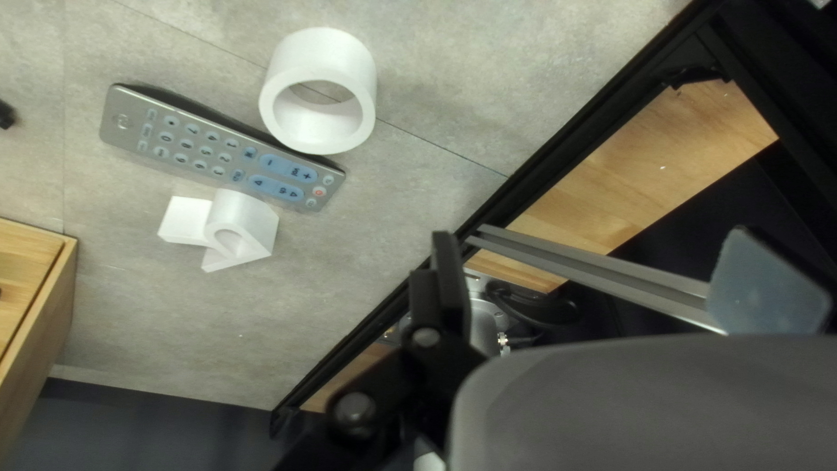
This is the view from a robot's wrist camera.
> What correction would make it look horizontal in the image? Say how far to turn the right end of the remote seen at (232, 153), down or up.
Turn it up by 22 deg.
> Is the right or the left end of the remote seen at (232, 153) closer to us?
Left.
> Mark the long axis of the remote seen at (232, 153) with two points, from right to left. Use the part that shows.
(338, 196) and (104, 101)
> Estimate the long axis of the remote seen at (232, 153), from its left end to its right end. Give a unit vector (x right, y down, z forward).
x=0.80, y=0.32, z=0.52
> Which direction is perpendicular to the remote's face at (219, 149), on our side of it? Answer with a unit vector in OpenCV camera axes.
x=0.11, y=0.78, z=-0.62
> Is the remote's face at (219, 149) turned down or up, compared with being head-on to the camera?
Down.
